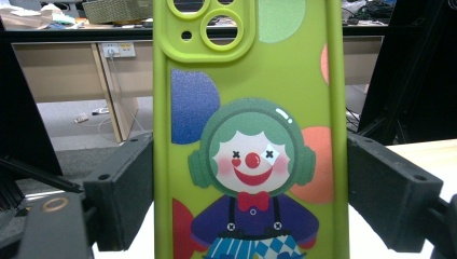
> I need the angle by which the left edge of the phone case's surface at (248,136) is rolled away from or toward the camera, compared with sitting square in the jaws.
2 degrees toward the camera
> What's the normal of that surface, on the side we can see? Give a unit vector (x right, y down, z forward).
[0.03, -0.02, -1.00]
